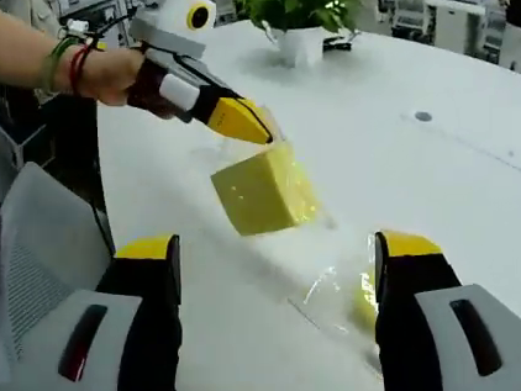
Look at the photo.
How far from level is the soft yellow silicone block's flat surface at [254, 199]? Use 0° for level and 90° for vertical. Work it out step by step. Normal (right, down, forward): x=-0.58, y=0.29, z=-0.76
Up: x=-0.16, y=-0.67, z=-0.72
Result: 63 degrees.
